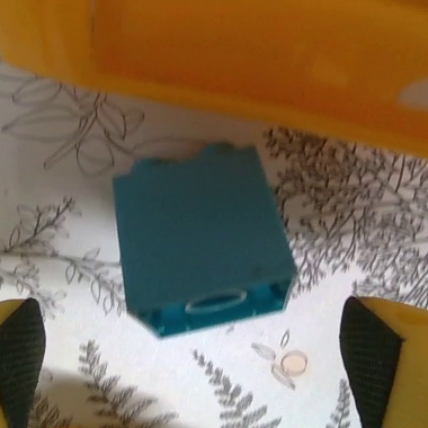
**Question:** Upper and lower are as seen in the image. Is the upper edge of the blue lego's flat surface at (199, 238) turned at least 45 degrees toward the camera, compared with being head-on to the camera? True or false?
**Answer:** False

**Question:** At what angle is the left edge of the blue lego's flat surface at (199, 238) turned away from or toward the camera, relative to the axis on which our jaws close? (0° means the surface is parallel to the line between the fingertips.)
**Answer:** 7 degrees away

